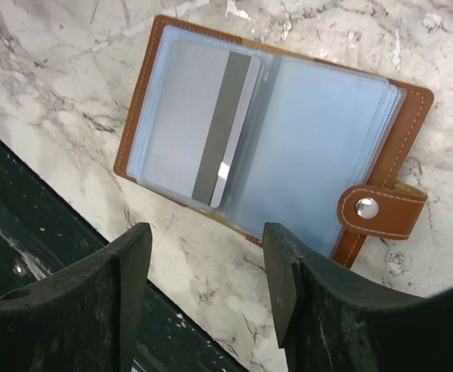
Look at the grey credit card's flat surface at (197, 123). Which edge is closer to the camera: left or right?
Right

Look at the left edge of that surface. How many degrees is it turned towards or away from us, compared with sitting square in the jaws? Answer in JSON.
{"direction": "away", "degrees": 23}

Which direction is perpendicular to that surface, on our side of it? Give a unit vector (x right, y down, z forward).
x=-0.36, y=0.11, z=-0.92

